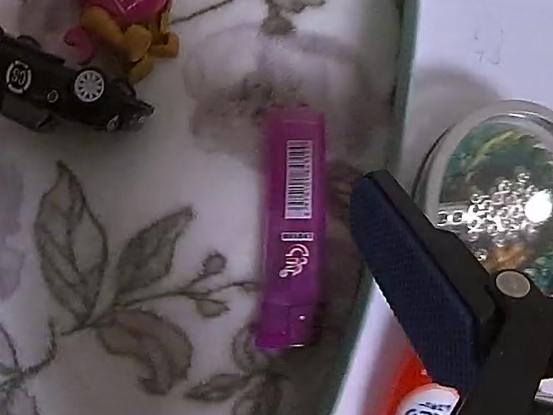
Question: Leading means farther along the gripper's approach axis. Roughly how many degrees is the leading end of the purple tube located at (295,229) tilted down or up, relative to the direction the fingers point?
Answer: 45° up

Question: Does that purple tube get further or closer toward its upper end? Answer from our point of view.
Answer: Further

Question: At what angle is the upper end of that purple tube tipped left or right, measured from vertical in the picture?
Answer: 2° right

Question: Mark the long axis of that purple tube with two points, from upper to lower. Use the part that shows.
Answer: (297,107) and (287,350)

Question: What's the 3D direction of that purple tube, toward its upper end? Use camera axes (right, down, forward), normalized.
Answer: x=0.02, y=-0.98, z=0.18

